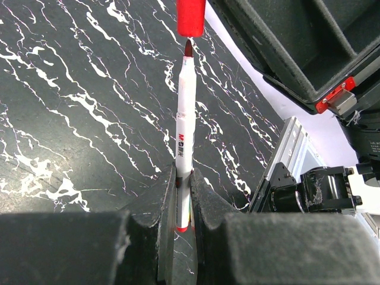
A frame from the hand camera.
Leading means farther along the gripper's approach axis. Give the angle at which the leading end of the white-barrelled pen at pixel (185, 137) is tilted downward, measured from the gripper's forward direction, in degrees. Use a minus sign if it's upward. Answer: -74
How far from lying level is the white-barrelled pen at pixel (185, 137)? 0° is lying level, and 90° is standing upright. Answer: 45 degrees.
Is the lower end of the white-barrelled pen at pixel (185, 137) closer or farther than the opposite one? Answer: Farther.
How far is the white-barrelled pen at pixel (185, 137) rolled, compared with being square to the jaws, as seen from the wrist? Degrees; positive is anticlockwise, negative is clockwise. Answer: -2
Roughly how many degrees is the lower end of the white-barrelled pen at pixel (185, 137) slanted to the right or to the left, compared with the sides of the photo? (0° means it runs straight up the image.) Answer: 2 degrees to the left.
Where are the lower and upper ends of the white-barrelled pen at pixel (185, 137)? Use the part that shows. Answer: (181, 231) and (189, 40)
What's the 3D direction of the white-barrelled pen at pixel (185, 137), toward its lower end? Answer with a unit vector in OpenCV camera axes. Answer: x=-0.05, y=0.83, z=0.56
